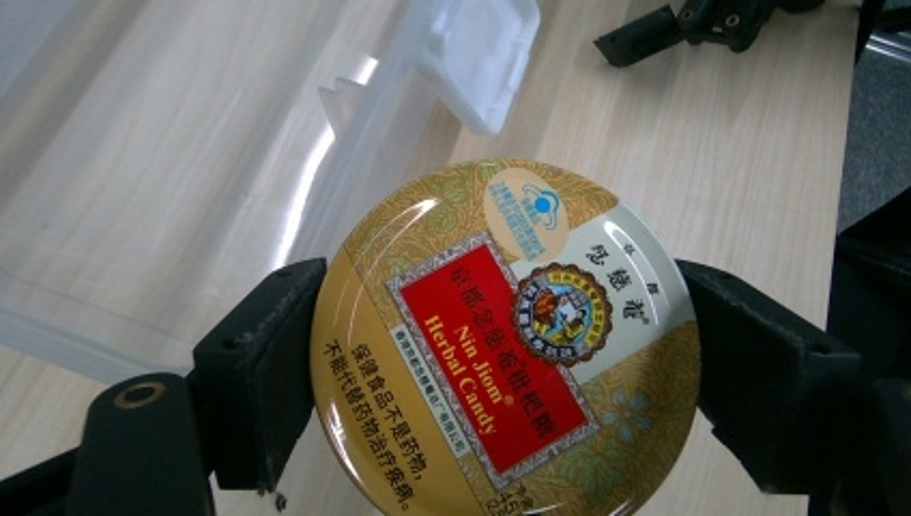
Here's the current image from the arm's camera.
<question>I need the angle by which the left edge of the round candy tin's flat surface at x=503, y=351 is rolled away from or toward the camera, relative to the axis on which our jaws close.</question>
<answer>0 degrees</answer>
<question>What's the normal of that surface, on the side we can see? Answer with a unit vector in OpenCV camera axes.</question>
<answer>x=0.00, y=-0.13, z=-0.99</answer>
